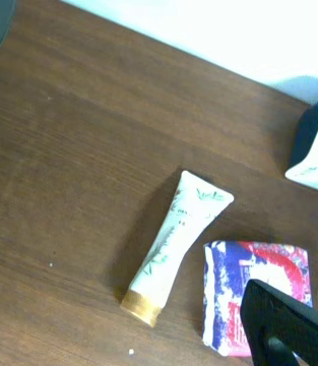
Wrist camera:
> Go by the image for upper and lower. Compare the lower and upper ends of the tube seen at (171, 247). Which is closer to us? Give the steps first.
Ends: upper (207, 180); lower (134, 316)
Axis, lower to upper (right, down, forward): [0.45, -0.80, 0.38]
Result: the lower end
